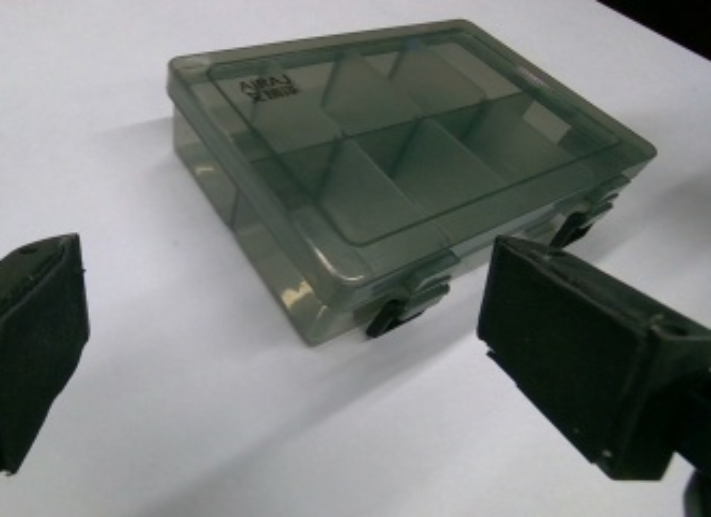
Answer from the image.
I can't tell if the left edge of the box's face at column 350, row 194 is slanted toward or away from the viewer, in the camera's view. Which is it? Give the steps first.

Normal (right, down, forward): x=0.31, y=-0.63, z=-0.71
Result: Toward

